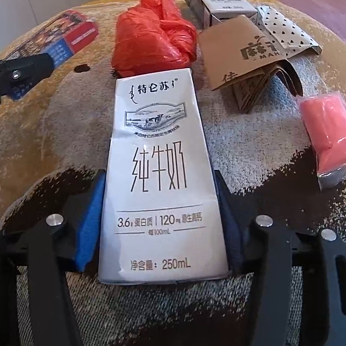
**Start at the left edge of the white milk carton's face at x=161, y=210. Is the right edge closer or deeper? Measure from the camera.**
closer

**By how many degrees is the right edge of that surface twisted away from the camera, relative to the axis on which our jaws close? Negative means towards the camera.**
-9

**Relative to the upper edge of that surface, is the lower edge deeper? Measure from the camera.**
nope

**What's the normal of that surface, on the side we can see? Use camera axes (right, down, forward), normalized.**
x=-0.10, y=-0.49, z=-0.87

